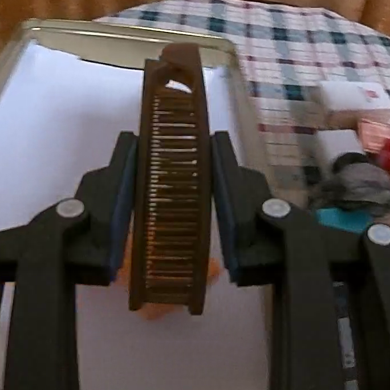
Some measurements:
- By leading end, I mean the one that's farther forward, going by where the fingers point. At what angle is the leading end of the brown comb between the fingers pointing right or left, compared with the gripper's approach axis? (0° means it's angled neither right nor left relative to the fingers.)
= Right by 2°.
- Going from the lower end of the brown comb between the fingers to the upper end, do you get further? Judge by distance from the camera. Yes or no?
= Yes.
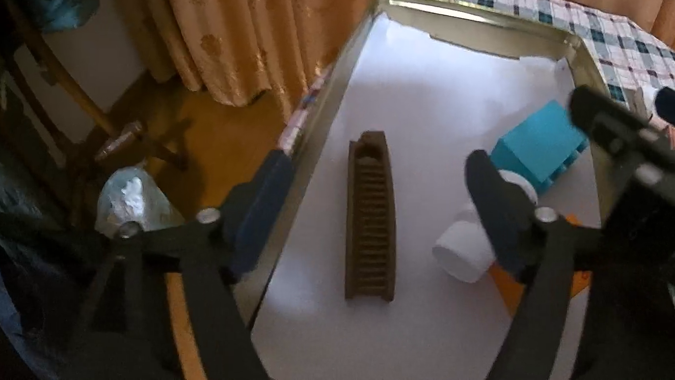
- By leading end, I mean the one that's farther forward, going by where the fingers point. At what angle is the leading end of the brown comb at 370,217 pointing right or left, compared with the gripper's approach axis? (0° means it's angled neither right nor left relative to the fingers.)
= Left by 3°.
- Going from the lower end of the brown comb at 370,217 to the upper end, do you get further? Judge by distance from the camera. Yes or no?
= Yes.
